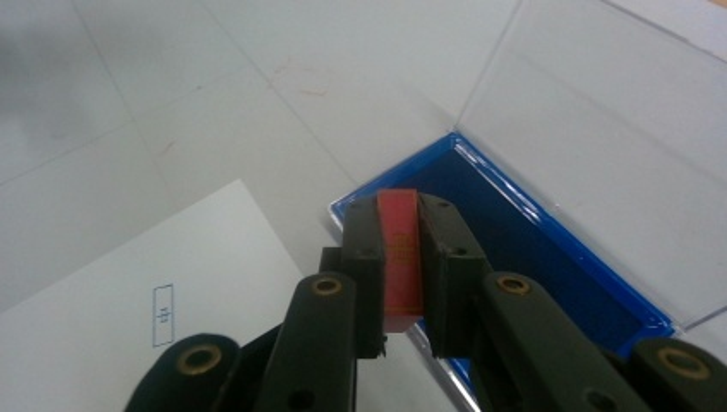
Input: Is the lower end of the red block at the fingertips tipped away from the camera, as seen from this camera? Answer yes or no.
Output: no
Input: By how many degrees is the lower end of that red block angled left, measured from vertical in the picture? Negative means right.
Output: -5
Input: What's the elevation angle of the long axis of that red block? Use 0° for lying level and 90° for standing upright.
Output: 0 degrees
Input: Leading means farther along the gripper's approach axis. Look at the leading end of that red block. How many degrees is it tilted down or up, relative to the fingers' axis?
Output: up by 41 degrees
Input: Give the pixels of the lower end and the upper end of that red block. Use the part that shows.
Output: (408,331) and (395,188)
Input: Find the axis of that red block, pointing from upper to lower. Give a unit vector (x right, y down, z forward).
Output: [0.03, 0.86, -0.51]
